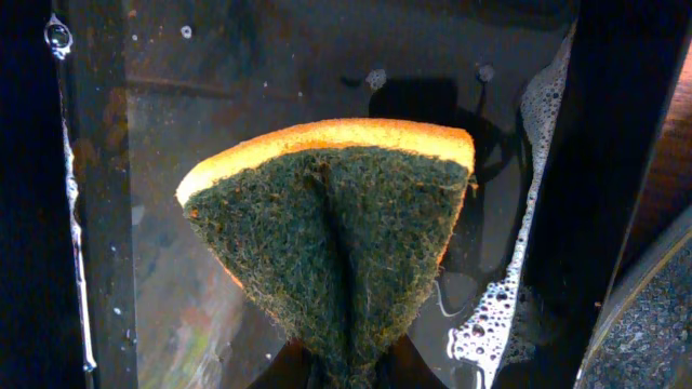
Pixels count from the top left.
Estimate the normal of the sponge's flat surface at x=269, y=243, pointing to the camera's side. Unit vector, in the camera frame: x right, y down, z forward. x=-0.06, y=-0.01, z=-1.00
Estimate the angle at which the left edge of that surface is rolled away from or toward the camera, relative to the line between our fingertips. 3° away.
